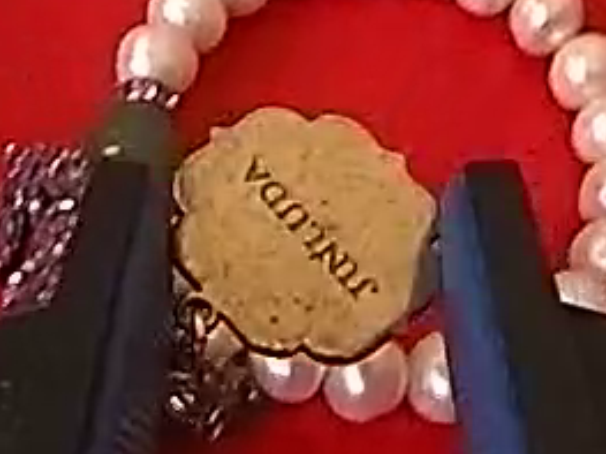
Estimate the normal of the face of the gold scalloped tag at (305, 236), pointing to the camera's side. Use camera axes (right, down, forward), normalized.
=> (0.14, -0.14, -0.98)
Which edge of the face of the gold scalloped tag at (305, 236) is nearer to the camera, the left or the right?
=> Left.
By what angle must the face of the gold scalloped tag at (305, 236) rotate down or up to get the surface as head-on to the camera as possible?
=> Turn it down by 8 degrees.
